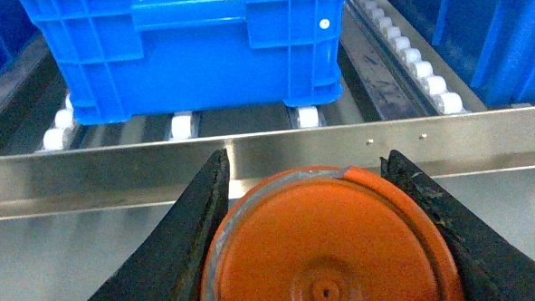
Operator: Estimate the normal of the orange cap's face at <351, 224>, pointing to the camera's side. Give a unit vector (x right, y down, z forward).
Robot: [0.01, -0.24, -0.97]
